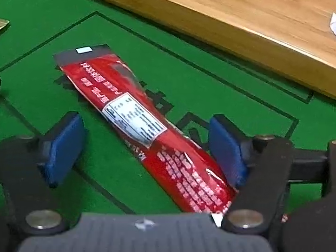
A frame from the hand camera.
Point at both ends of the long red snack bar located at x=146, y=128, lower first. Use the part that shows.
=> x=221, y=214 and x=74, y=39
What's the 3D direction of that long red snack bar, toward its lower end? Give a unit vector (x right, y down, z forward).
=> [0.60, 0.68, -0.41]
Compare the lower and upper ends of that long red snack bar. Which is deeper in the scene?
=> The upper end.
